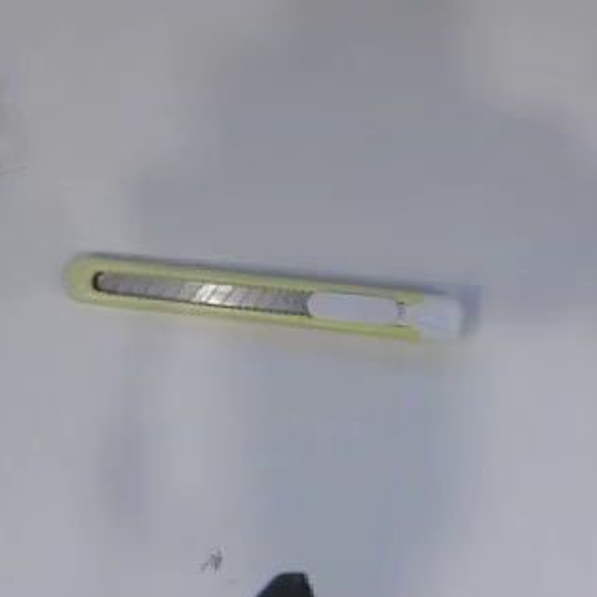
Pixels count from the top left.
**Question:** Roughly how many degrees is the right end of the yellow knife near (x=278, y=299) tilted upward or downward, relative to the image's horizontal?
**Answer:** Down by 6°.

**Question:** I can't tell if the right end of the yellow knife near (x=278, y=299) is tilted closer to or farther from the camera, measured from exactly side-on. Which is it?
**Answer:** Closer.

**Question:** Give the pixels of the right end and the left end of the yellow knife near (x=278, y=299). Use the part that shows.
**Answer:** (x=470, y=320) and (x=65, y=275)

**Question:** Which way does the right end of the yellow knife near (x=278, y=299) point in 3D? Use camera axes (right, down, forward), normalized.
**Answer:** (0.95, 0.10, -0.30)

